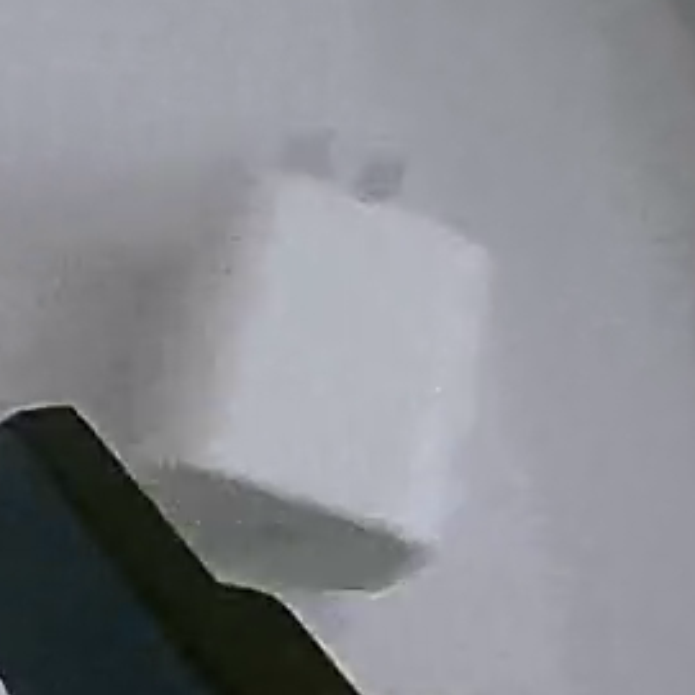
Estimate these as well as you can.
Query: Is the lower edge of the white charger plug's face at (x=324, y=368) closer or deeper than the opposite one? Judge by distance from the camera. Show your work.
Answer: Normal (right, down, forward): [0.42, -0.33, -0.84]
Result: closer
